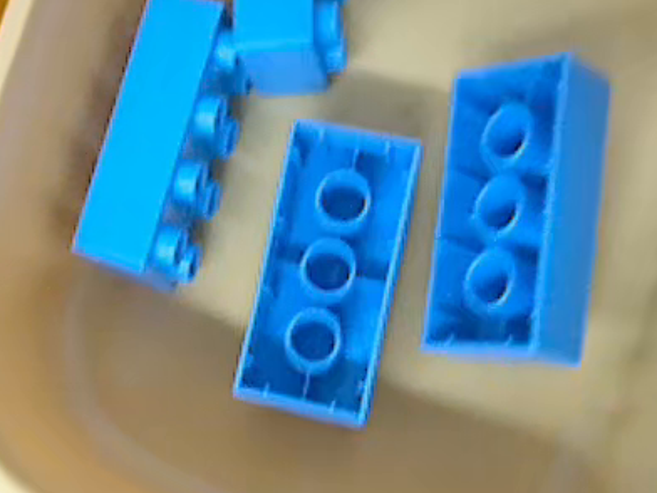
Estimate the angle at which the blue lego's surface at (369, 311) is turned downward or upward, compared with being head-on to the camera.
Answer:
upward by 10 degrees
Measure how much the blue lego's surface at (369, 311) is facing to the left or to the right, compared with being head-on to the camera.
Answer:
to the left by 6 degrees
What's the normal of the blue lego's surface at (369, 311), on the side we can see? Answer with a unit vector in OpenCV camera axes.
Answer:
(-0.15, -0.22, -0.96)
